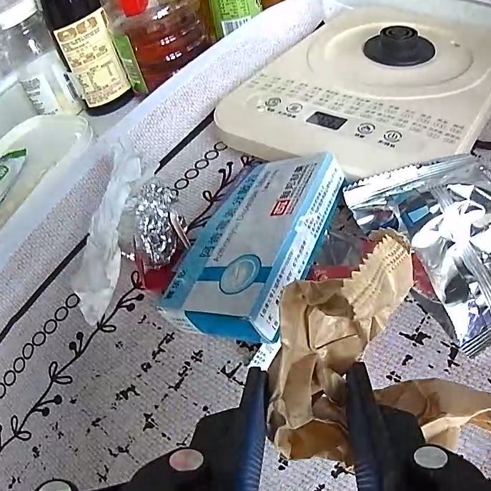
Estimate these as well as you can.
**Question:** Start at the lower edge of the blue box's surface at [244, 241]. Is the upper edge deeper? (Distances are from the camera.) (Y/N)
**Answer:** Y

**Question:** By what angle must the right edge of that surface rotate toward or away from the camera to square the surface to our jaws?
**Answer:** turn it 27° away from the camera

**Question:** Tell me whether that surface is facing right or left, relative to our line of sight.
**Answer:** left

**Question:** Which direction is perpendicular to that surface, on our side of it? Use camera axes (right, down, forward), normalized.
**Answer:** x=-0.53, y=-0.65, z=-0.55

